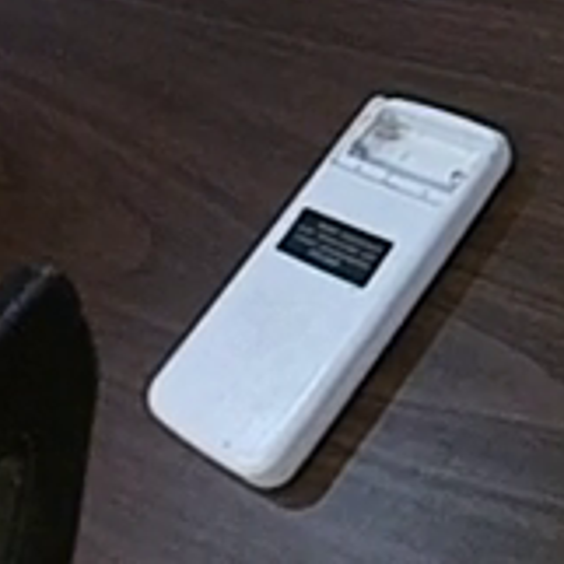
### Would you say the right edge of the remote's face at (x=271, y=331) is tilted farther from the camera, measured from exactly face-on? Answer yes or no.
No

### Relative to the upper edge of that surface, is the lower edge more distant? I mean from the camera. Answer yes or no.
No

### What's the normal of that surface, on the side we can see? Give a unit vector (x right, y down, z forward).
(-0.44, -0.51, -0.74)

